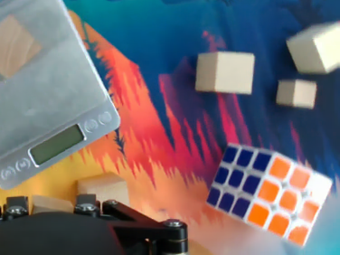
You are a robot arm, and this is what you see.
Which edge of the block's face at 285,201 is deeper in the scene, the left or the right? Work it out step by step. Normal (right, down, forward): x=0.42, y=0.11, z=-0.90
Result: Right
